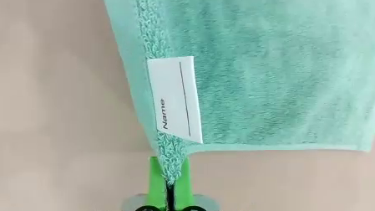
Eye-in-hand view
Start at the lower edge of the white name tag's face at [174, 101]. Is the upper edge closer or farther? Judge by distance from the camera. closer
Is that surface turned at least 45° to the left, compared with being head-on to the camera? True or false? false
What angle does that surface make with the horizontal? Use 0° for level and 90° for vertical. 30°
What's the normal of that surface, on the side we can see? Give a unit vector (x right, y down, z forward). (-0.37, 0.31, -0.87)
